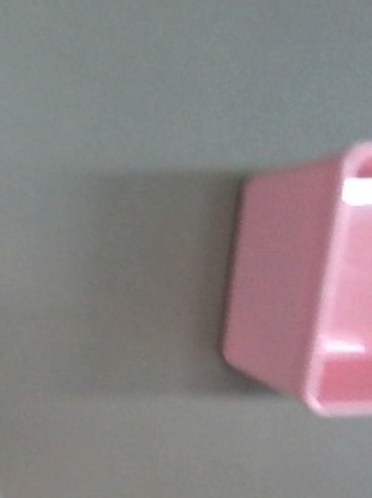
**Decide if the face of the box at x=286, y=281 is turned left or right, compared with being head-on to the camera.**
Left

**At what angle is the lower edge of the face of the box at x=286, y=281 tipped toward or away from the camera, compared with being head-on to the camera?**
Toward the camera by 4°

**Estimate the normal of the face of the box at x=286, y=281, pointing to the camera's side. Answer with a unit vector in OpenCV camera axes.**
(-0.90, -0.04, -0.44)

